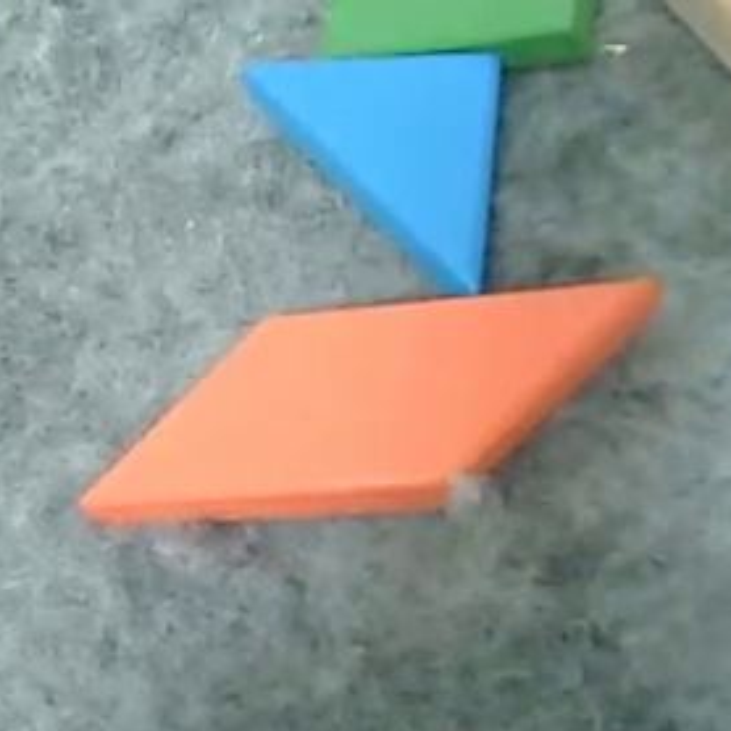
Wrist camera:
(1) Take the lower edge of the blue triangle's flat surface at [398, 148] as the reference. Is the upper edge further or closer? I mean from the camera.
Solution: further
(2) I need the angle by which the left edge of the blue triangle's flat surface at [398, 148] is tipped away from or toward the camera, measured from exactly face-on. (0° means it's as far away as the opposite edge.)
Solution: 8 degrees away
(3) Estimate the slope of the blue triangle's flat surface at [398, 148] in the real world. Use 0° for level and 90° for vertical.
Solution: 2 degrees
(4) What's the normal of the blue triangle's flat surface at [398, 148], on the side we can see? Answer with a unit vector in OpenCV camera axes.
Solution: x=-0.13, y=-0.31, z=-0.94
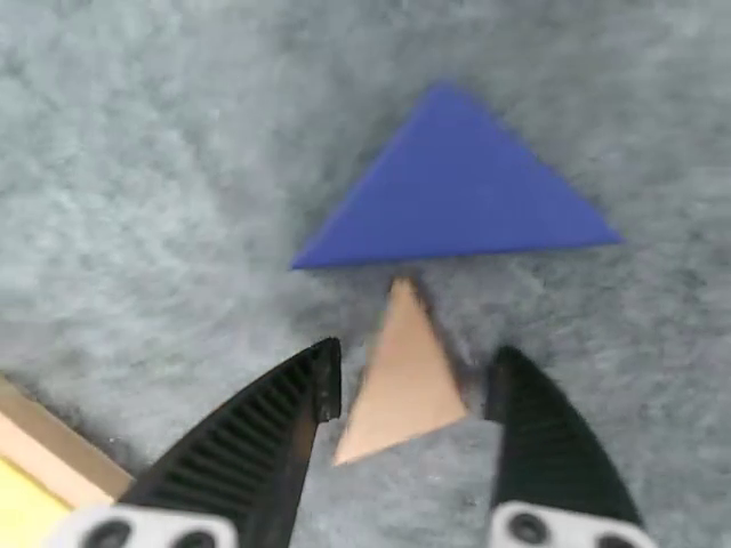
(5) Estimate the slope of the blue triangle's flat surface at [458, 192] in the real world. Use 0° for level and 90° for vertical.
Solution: 5 degrees
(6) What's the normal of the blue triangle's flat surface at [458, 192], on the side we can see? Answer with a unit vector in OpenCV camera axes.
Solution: x=-0.15, y=0.22, z=-0.96
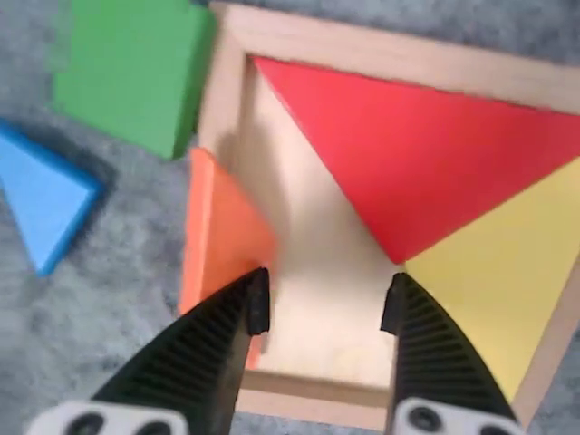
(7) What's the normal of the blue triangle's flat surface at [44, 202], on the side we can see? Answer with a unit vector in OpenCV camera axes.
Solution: x=-0.03, y=0.31, z=-0.95
